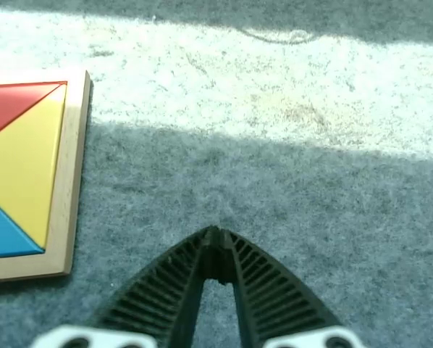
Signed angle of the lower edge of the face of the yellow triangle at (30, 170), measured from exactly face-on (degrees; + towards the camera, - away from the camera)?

28

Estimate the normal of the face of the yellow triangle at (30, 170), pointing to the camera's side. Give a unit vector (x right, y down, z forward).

x=0.00, y=-0.42, z=-0.91

